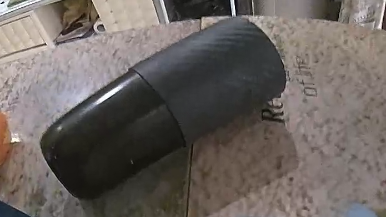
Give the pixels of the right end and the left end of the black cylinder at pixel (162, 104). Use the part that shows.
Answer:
(273, 44) and (58, 178)
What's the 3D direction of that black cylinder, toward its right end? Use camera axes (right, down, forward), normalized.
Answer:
[0.81, -0.53, 0.24]
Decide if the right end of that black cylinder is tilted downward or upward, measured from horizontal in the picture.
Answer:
up
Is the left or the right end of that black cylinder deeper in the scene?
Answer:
right
